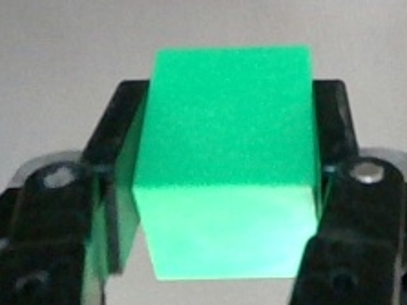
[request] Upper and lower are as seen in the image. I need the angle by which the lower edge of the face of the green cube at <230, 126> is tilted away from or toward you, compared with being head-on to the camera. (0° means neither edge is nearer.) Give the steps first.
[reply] Normal (right, down, forward): [-0.10, -0.56, -0.83]
Result: toward by 36 degrees
